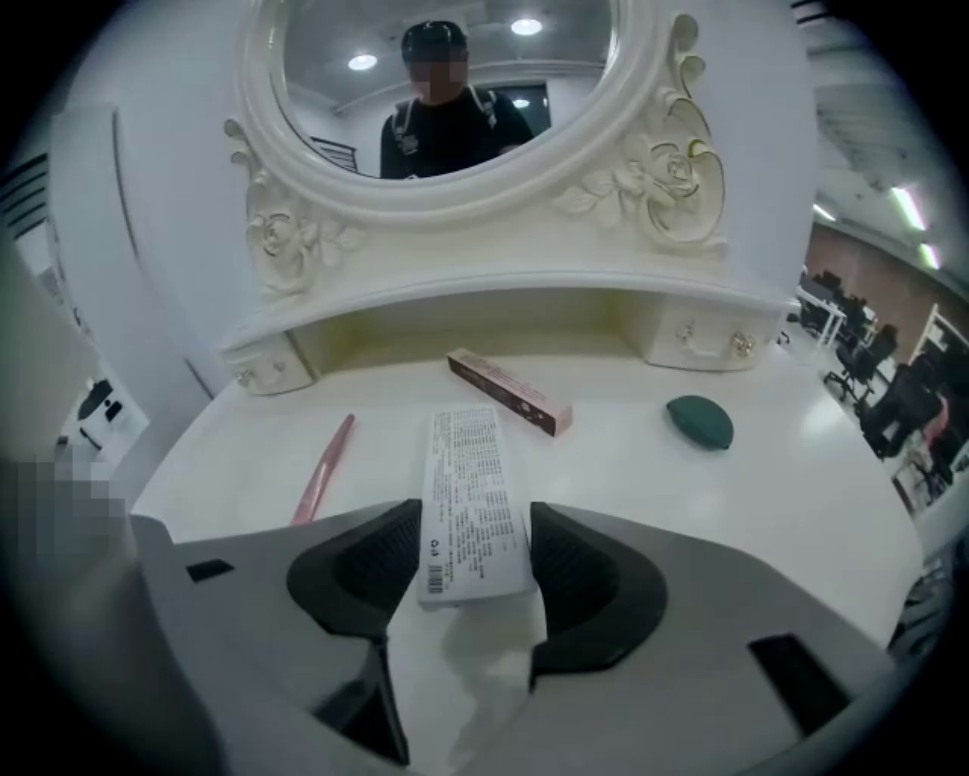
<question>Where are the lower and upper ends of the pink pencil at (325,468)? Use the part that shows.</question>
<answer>(299,527) and (353,414)</answer>
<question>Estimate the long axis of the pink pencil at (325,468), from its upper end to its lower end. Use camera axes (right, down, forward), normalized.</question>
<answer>[-0.08, 0.69, -0.72]</answer>
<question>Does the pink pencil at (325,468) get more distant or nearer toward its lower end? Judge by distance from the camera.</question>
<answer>Nearer.</answer>
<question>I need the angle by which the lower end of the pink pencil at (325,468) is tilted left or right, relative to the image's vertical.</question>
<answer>Left by 26 deg.</answer>
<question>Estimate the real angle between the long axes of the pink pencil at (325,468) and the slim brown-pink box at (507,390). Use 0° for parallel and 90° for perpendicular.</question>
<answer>45 deg.</answer>
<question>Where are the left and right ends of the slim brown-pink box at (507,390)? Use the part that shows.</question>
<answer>(448,353) and (568,428)</answer>
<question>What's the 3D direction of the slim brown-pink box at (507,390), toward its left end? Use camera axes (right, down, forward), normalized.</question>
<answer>[-0.64, -0.43, 0.64]</answer>
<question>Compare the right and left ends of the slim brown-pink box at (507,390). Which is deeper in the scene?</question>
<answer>The left end.</answer>
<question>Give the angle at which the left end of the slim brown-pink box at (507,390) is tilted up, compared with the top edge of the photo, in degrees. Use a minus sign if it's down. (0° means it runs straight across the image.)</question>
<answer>32</answer>
